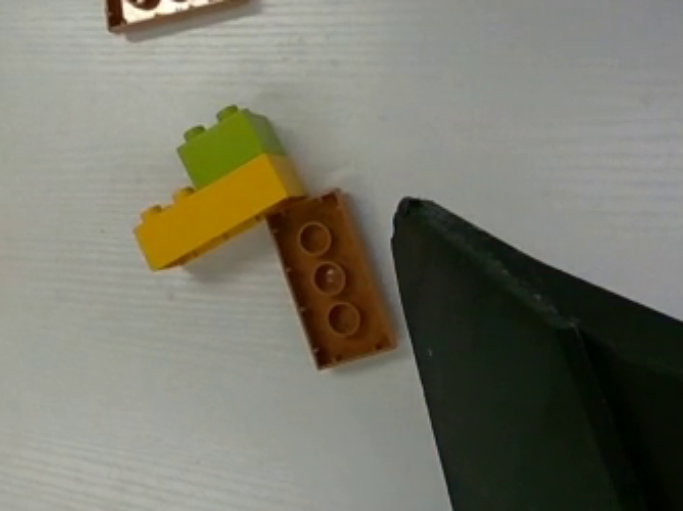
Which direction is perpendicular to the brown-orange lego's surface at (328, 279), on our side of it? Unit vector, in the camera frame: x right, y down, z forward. (-0.14, 0.09, -0.99)
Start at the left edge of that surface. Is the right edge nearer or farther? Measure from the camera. nearer
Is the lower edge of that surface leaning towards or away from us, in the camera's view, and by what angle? 7° away
